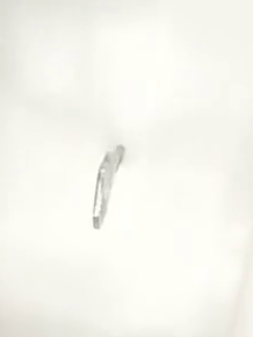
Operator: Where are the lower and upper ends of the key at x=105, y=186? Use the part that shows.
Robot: x=95, y=229 and x=115, y=143
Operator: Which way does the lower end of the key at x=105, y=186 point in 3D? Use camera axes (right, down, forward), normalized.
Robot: x=-0.23, y=0.92, z=0.32
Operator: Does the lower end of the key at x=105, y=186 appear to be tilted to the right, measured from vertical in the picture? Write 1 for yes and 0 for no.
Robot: 0
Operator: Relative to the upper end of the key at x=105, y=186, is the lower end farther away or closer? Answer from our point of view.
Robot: farther away
